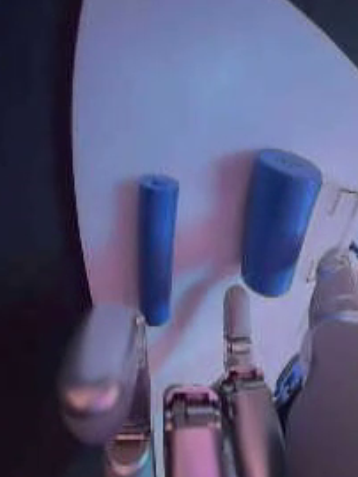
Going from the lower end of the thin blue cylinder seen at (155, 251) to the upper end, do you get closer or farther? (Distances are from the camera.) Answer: closer
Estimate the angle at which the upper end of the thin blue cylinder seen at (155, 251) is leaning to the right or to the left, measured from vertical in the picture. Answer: to the right by 1°
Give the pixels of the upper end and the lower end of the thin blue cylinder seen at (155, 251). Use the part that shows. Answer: (159, 176) and (156, 325)
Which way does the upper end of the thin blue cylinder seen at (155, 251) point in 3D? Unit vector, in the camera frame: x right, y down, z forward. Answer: (0.08, -0.91, -0.41)
